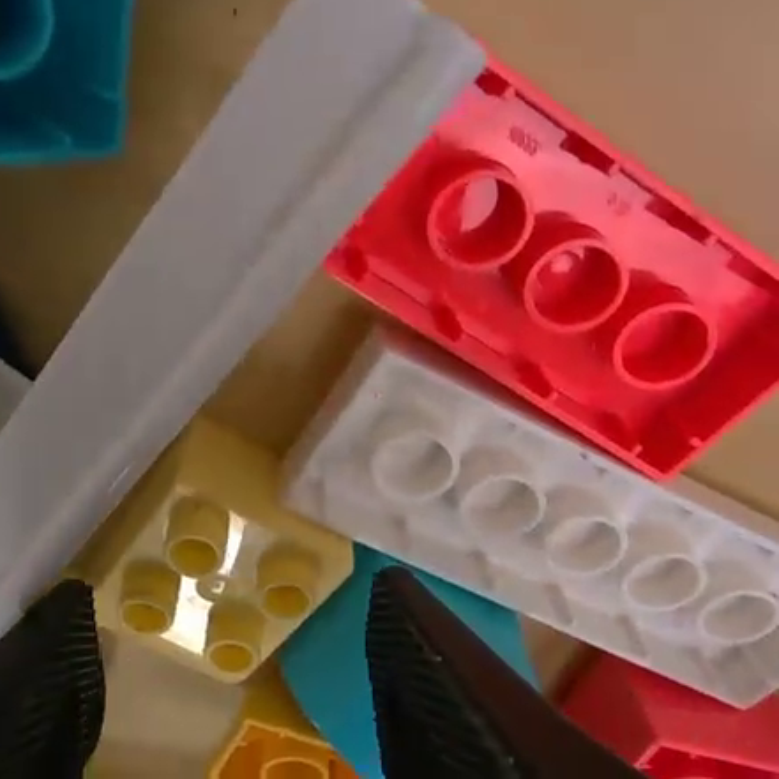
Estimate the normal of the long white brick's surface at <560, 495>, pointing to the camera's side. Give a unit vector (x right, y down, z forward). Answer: [0.13, 0.52, -0.84]
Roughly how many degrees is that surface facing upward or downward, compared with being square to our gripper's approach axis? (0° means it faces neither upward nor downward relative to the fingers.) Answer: Downward by 3°
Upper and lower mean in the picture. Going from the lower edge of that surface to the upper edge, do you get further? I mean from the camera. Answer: No
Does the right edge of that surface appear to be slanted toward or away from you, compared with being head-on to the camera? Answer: Away from me
